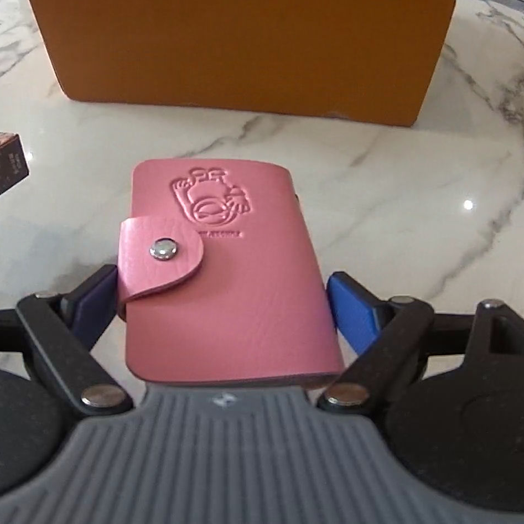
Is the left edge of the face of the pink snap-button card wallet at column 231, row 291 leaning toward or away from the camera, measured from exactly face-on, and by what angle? Toward by 4°
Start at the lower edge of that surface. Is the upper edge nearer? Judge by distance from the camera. No
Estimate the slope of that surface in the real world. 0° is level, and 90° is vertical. 7°
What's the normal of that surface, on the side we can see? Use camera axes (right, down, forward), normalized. [0.13, -0.48, -0.87]
